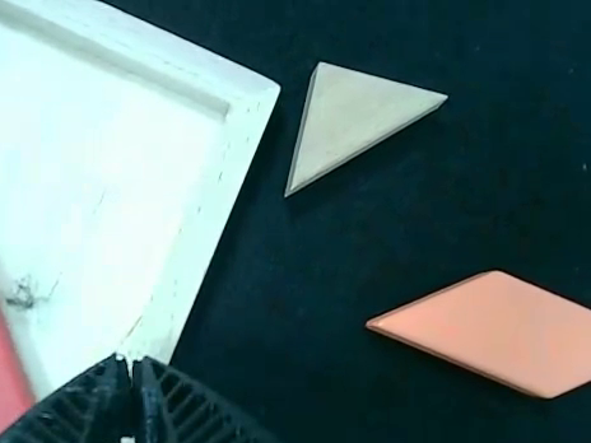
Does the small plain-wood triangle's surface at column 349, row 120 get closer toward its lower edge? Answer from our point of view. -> Yes.
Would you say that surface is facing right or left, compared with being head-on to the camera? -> Right.
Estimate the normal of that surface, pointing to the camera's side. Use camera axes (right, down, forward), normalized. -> (0.19, -0.17, -0.97)
